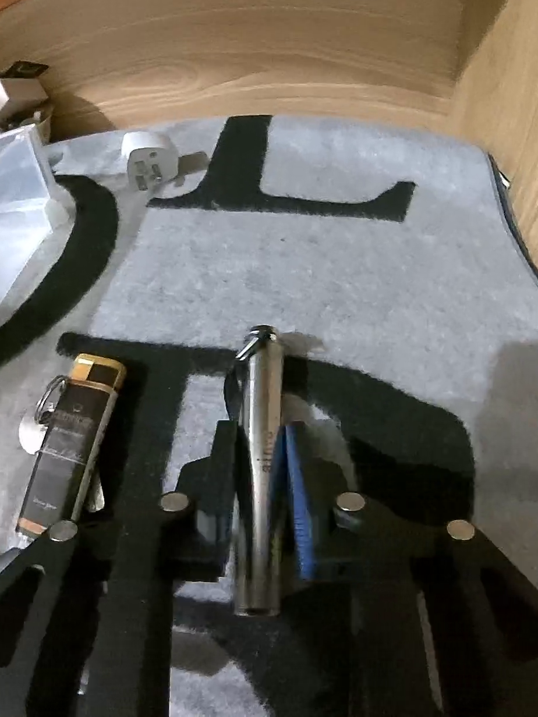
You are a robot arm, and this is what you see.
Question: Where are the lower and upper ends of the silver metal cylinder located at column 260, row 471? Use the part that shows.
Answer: column 255, row 614 and column 265, row 326

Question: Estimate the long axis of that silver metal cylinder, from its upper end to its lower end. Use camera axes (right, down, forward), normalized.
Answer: (-0.02, 0.85, -0.53)

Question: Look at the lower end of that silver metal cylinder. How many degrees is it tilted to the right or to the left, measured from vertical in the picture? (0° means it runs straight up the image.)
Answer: 2° to the left

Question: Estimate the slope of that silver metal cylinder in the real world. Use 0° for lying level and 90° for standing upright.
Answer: 0°

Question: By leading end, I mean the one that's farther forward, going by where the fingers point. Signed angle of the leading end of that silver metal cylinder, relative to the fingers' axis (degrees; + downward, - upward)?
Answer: -41

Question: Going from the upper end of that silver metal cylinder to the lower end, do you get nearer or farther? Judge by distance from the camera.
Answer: nearer

